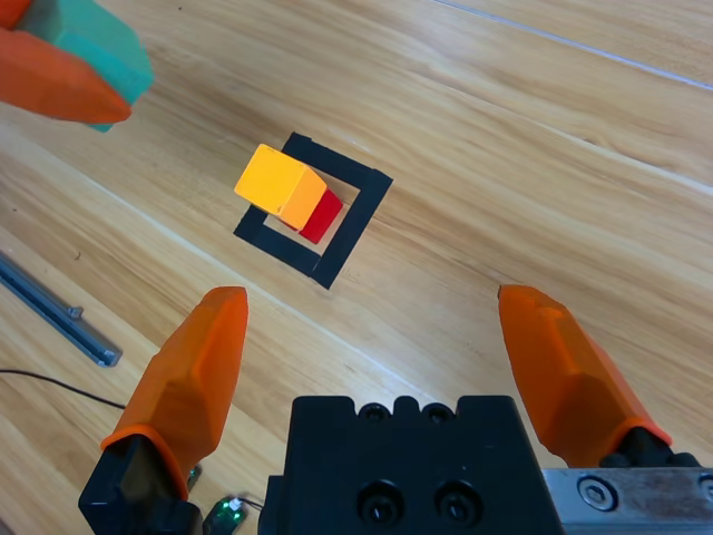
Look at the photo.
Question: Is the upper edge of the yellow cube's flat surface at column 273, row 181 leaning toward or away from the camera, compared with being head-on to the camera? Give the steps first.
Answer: Normal (right, down, forward): x=-0.26, y=-0.18, z=-0.95
Result: Away from the camera.

